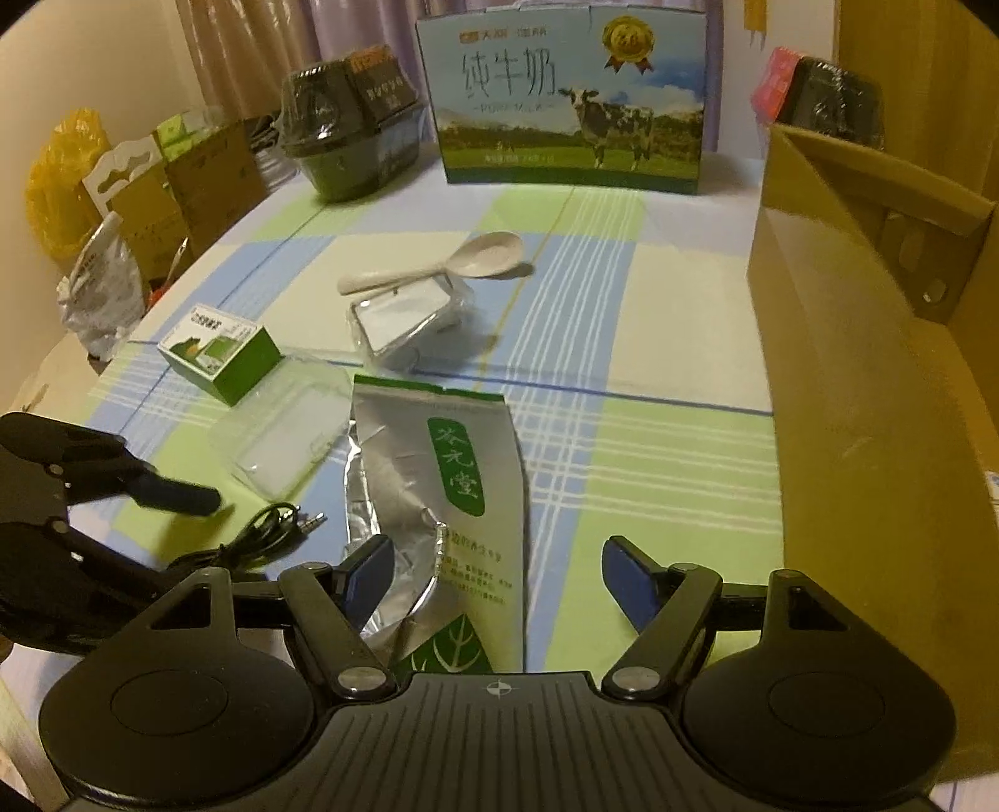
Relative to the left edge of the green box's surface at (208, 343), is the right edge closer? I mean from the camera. yes
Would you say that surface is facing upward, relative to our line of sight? yes
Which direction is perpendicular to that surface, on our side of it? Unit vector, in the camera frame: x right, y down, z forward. [-0.13, -0.60, -0.79]
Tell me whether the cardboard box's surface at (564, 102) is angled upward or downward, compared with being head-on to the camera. down
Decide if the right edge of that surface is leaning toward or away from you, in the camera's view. toward
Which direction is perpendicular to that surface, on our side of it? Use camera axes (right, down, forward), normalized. [-0.26, 0.75, -0.60]
